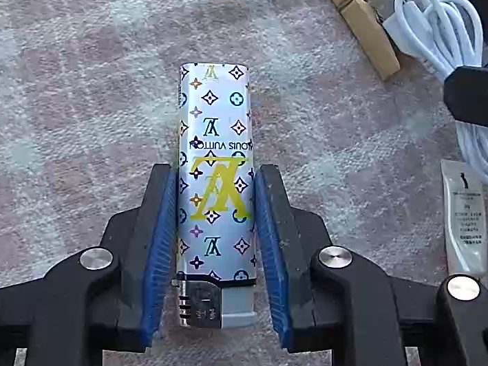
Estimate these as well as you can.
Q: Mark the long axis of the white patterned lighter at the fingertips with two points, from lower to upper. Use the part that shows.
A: <214, 327> and <217, 62>
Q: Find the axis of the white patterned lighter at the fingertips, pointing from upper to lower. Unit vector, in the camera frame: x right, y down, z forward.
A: x=0.01, y=0.97, z=-0.23
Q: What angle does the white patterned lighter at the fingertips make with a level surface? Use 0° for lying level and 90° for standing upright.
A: 6 degrees
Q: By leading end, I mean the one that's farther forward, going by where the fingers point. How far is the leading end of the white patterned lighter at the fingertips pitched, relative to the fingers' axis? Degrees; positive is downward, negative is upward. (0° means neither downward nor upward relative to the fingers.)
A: -45
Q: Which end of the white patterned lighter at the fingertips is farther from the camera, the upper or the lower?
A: upper
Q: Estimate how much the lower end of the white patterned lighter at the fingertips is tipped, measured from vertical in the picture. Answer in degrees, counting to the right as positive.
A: -1
